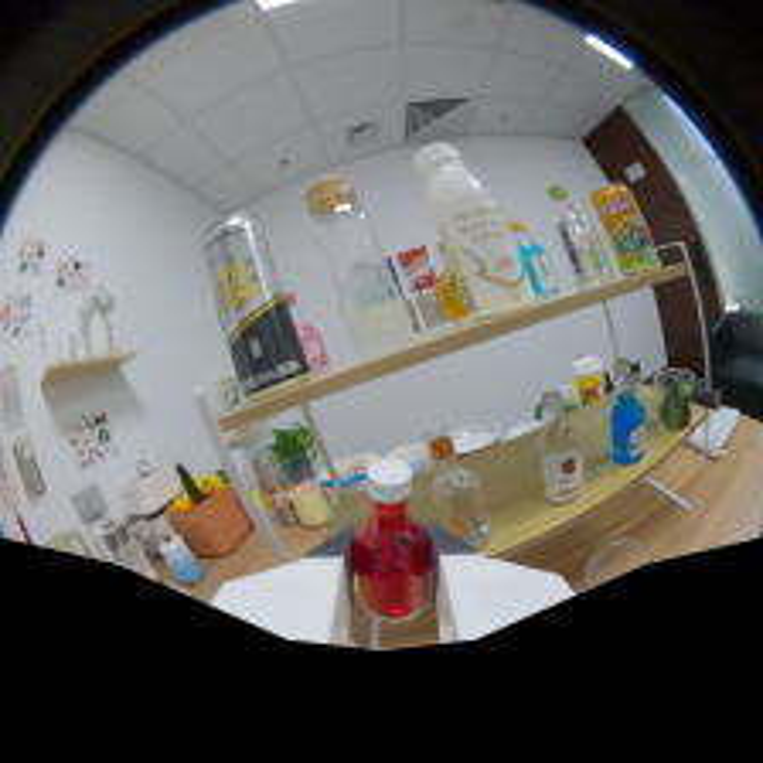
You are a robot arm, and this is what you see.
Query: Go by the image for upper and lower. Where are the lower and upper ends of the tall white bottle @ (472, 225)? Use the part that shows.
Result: (510, 309) and (425, 147)
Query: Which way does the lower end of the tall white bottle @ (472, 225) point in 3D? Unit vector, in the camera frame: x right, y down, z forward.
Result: (0.35, 0.93, 0.03)
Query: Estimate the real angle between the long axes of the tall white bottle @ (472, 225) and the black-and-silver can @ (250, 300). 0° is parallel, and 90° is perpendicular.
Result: 5°
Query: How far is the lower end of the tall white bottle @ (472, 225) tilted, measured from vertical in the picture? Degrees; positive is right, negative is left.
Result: 28
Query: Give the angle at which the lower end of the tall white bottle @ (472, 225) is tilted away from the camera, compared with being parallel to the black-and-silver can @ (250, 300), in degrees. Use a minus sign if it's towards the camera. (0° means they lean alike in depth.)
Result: -3
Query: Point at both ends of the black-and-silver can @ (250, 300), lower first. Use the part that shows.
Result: (277, 384) and (231, 215)
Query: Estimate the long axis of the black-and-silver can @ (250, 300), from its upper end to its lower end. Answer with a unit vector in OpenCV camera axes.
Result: (0.32, 0.94, 0.11)
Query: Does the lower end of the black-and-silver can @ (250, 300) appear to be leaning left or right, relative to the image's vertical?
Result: right
